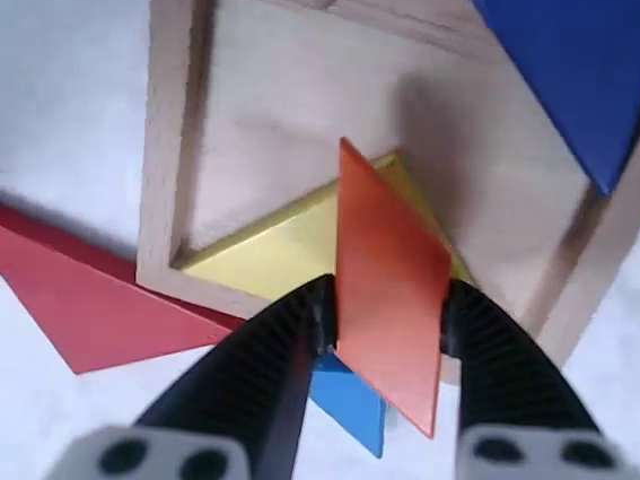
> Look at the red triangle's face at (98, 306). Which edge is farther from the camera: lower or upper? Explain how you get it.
Normal (right, down, forward): x=-0.19, y=0.53, z=-0.83
Result: Lower.
